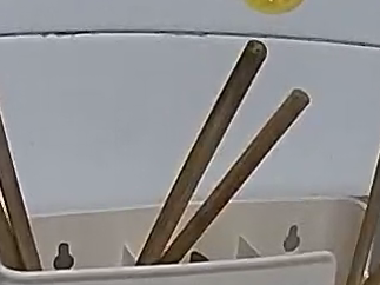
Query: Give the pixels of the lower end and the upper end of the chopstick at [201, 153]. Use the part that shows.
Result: [143, 267] and [261, 41]
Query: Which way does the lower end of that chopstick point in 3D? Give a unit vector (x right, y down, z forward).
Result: [-0.42, 0.84, 0.33]
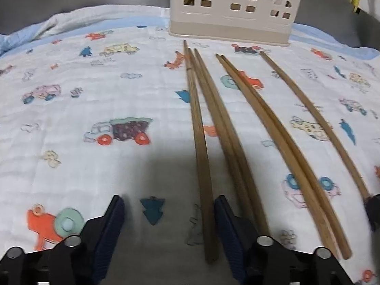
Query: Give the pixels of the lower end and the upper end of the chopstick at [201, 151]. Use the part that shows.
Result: [211, 263] and [184, 40]
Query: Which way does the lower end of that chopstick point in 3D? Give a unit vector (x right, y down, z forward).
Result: [0.07, 0.80, -0.60]
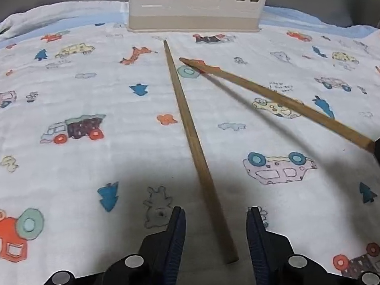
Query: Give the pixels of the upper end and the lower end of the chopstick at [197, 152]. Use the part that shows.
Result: [164, 40] and [232, 262]
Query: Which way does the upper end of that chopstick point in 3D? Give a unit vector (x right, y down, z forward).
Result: [-0.22, -0.74, 0.64]
